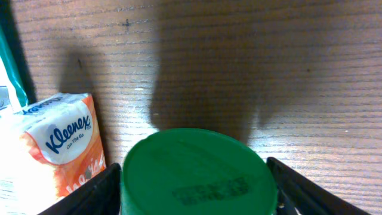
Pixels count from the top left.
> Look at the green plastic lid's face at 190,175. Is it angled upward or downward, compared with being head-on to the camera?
Up.
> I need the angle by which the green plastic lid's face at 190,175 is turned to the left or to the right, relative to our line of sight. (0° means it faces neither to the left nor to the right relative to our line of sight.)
4° right.
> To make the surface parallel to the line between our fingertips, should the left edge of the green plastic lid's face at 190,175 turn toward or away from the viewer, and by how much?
Turn it 3° away from the viewer.
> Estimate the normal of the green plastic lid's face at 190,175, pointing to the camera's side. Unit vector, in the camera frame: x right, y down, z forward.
(0.06, -0.83, -0.55)
